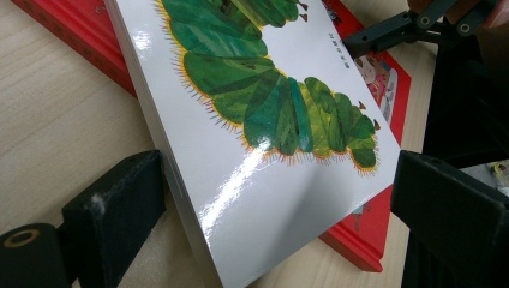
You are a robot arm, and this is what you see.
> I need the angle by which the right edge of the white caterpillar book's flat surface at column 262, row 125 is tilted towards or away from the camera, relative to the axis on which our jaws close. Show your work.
Normal (right, down, forward): x=0.48, y=-0.31, z=-0.82
Line between the fingertips: x=1.00, y=0.00, z=0.00
Result: 29° away.
